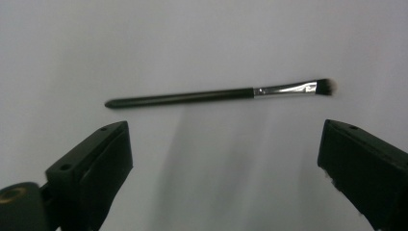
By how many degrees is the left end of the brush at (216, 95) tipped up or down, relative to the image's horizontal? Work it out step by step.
Ends: left (105, 104); right (335, 86)
Result: 5° down

